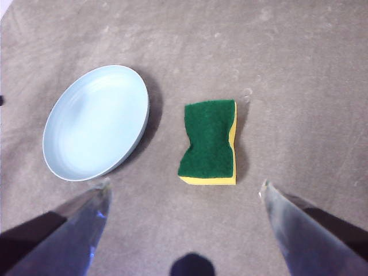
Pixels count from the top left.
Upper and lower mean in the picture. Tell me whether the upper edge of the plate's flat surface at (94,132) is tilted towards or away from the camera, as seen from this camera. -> away from the camera
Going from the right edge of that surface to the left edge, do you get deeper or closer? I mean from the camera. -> deeper
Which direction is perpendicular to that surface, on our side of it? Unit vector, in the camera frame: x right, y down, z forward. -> (-0.39, -0.37, -0.84)
